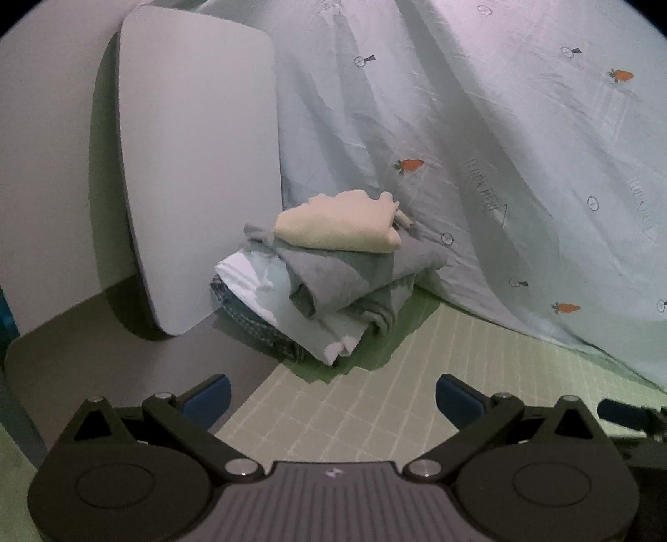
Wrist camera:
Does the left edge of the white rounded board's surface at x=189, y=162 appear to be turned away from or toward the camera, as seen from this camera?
toward the camera
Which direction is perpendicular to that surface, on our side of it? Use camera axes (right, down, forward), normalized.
[0.89, 0.13, -0.44]
